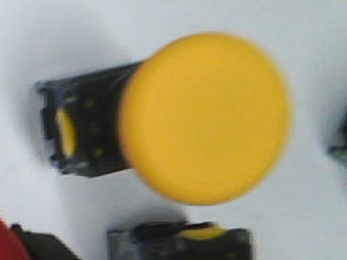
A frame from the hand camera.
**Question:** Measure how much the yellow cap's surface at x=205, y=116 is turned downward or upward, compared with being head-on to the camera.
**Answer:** 4° down

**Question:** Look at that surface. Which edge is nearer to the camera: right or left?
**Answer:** left

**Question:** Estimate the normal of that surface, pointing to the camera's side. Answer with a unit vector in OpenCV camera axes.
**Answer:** [0.43, 0.07, -0.90]

